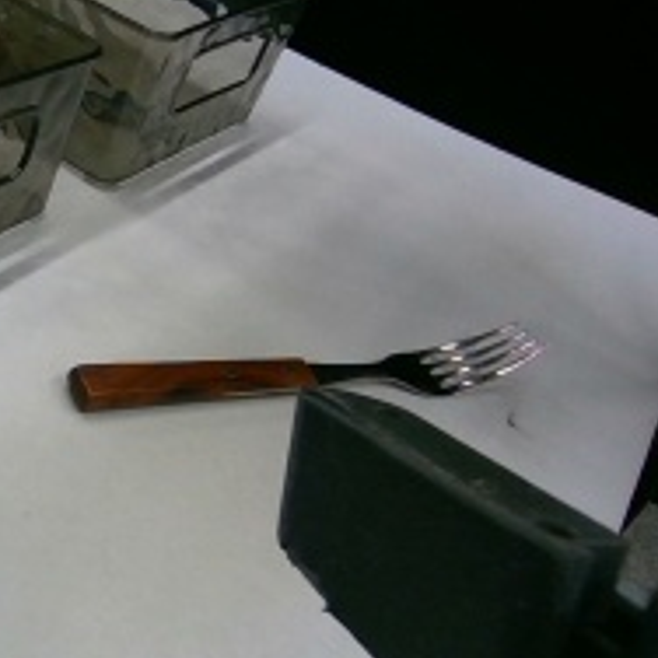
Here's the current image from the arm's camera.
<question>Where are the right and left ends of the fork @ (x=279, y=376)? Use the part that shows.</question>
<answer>(x=542, y=363) and (x=68, y=387)</answer>
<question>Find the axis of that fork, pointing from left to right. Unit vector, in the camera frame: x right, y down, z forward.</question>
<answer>(0.70, -0.01, 0.72)</answer>
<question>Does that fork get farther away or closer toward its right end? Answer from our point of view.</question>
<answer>farther away</answer>
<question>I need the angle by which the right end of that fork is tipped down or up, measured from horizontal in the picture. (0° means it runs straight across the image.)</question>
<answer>3° up</answer>
